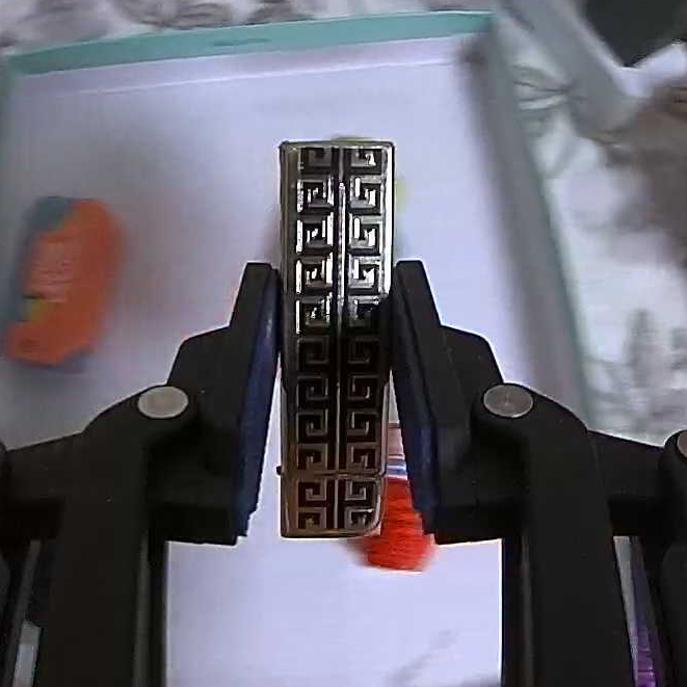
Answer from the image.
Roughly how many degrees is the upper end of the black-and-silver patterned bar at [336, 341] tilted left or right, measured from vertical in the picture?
0 deg
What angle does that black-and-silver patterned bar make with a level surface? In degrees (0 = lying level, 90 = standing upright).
28 deg
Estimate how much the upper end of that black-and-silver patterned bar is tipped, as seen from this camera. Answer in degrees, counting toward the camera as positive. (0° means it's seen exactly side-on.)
18
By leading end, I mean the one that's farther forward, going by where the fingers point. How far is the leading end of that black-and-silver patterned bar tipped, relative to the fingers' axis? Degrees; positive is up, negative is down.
71
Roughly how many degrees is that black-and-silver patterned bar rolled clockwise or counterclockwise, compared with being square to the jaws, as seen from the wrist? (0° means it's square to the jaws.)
1 deg counterclockwise
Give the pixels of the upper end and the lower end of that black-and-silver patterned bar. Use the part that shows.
[335, 141] and [337, 538]
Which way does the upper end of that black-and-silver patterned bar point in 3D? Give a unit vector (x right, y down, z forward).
[-0.01, -0.96, -0.28]
